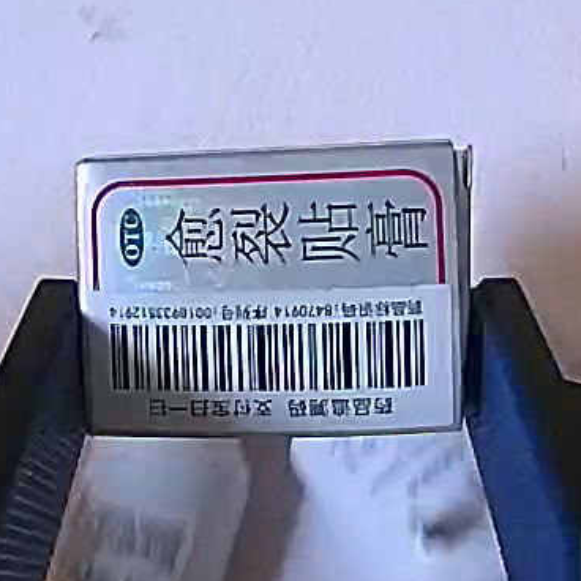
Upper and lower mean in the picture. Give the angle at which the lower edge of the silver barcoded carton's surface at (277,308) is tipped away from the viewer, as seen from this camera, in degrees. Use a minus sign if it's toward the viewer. 6
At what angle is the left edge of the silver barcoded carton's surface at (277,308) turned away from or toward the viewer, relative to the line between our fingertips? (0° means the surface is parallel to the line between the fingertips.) 8° away
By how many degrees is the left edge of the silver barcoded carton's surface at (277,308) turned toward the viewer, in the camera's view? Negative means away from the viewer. -7
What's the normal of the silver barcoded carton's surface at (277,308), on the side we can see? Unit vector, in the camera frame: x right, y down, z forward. x=-0.10, y=0.09, z=-0.99
